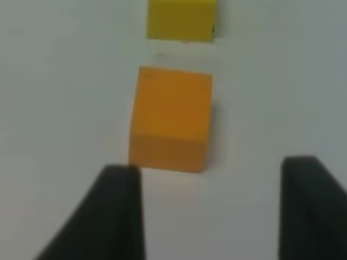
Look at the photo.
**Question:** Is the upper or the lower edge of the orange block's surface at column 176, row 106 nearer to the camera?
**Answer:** the lower edge

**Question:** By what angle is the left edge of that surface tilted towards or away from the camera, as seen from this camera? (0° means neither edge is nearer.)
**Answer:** 5° towards the camera

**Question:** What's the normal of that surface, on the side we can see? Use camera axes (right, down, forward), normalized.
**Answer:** (0.07, -0.46, -0.88)

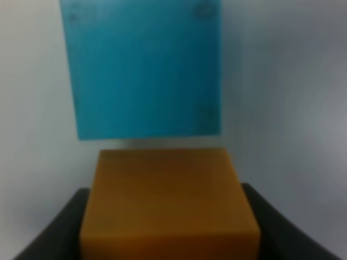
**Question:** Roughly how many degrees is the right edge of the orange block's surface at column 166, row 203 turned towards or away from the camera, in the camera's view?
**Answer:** 2° away from the camera

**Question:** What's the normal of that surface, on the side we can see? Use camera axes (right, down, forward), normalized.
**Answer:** (0.03, -0.87, -0.49)

